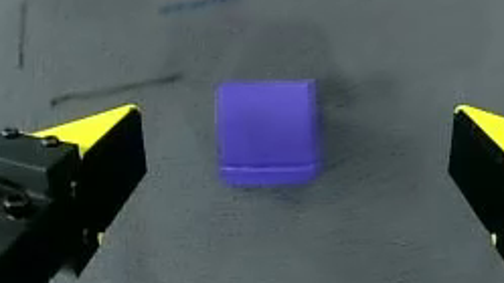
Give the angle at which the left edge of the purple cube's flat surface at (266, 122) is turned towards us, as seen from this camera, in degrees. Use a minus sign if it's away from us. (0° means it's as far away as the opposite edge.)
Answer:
-1
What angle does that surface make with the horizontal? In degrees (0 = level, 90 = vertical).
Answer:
1°.
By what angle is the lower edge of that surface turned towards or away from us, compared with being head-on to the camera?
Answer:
Towards us by 15°.
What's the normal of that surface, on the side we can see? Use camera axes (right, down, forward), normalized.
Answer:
(-0.04, -0.21, -0.98)
